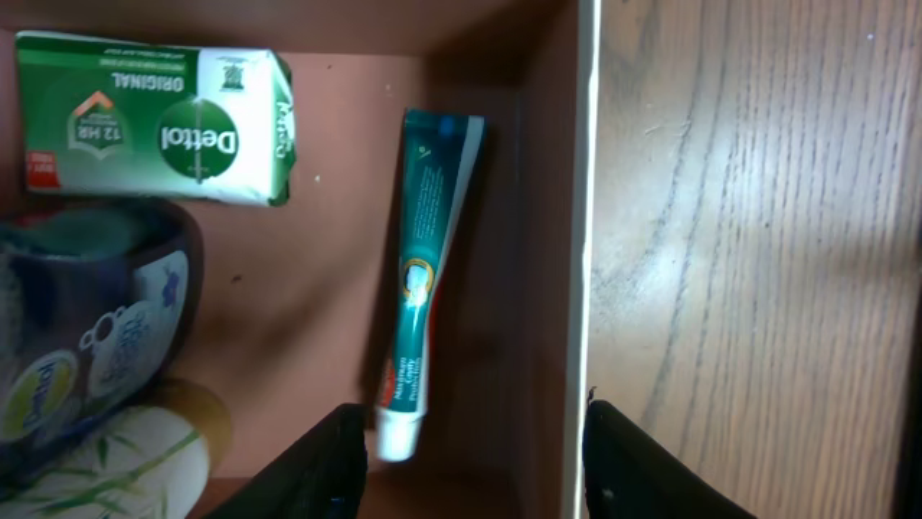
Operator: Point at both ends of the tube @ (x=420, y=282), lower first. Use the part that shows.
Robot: (x=392, y=461) and (x=446, y=111)
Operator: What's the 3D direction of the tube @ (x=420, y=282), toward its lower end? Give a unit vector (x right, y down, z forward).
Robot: (-0.15, 0.99, 0.02)
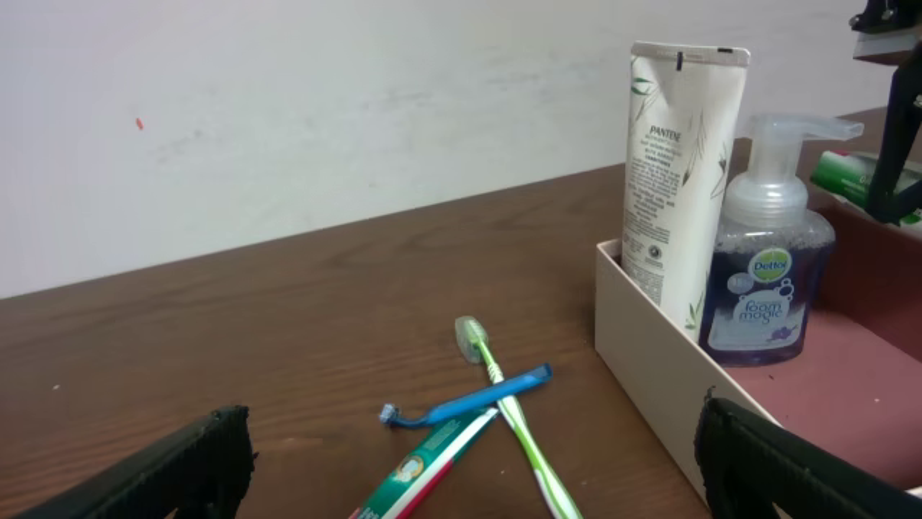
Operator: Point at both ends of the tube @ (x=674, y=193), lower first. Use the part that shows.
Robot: (x=661, y=335) and (x=689, y=37)
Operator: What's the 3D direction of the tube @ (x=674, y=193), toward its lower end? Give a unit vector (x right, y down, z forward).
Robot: (0.08, 0.92, 0.38)
